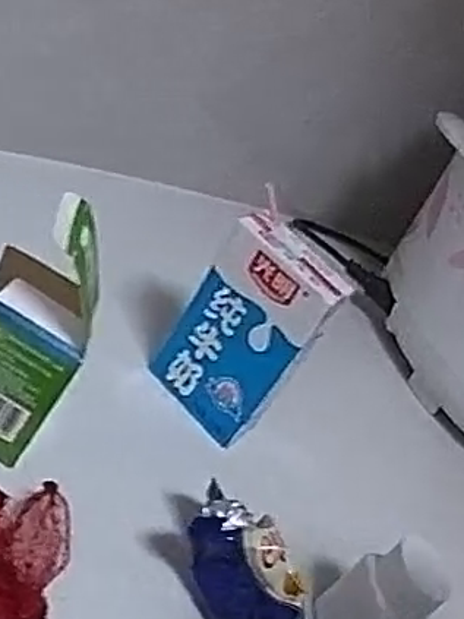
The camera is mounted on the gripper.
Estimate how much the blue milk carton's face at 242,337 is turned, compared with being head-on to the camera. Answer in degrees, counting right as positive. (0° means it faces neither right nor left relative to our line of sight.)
-26

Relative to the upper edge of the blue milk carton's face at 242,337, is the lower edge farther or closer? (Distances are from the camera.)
Farther.

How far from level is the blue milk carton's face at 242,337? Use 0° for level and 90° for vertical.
88°.

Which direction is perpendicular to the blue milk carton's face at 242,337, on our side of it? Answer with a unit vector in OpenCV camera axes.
x=-0.43, y=0.19, z=-0.88

